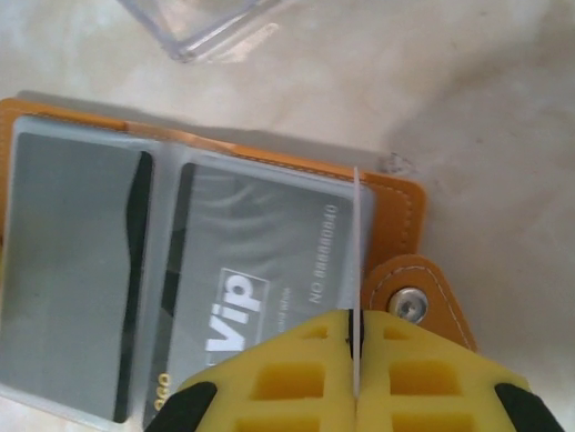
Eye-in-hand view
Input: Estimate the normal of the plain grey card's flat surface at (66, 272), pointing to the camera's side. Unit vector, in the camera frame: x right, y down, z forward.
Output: (-0.45, 0.11, -0.88)
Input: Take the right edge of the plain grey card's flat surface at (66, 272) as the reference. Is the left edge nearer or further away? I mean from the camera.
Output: further away
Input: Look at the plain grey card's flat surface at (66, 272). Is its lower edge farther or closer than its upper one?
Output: farther
